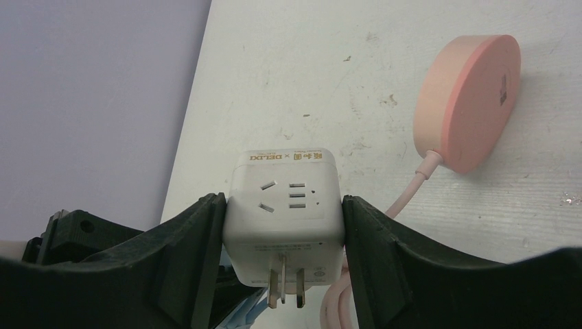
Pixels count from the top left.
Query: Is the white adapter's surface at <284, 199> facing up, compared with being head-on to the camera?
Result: Yes
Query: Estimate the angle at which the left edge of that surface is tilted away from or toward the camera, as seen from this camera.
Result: 8 deg away
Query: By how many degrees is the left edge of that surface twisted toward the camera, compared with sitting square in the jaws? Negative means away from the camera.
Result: -6
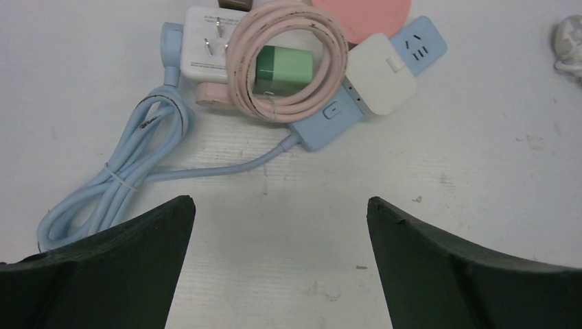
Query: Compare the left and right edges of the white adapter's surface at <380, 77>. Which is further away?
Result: Right
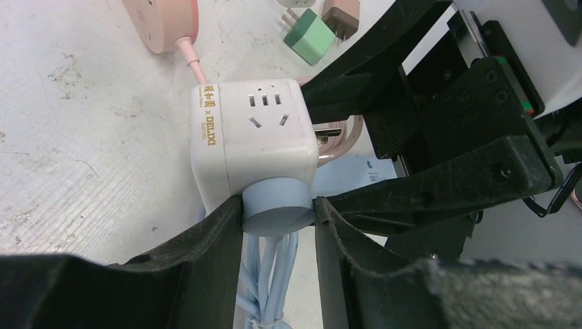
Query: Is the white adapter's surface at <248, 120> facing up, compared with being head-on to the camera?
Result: Yes
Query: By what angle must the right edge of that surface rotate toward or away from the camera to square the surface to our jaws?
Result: Turn it 5 deg toward the camera
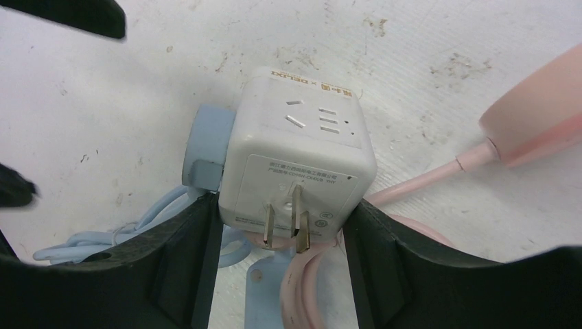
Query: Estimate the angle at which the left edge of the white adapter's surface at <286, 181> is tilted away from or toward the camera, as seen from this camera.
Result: 2 deg away
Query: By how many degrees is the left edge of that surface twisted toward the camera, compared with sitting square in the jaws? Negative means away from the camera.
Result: -1
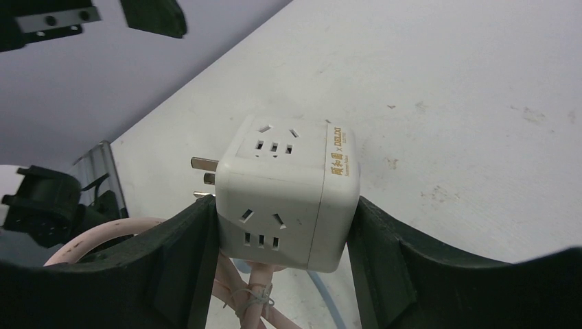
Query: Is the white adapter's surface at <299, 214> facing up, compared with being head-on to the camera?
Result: No
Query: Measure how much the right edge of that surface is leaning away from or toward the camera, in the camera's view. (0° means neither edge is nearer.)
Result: 8 deg toward
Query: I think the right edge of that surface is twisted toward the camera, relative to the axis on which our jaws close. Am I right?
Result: Yes
